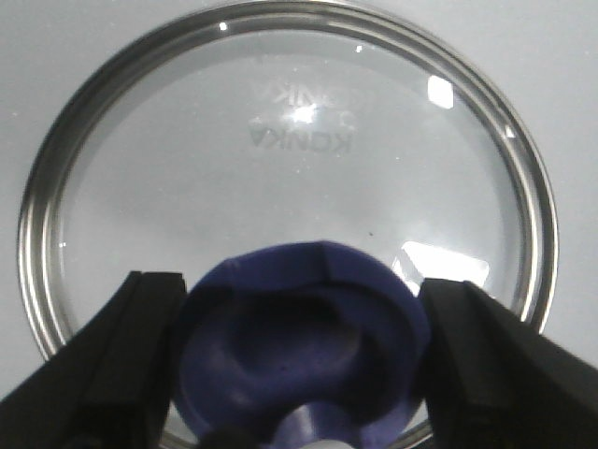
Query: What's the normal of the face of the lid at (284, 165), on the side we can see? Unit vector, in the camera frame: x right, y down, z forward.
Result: [0.03, 0.27, -0.96]
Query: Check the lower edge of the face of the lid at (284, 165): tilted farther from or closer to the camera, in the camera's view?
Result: Farther
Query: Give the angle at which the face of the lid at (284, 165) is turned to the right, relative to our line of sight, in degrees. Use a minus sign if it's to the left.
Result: 0
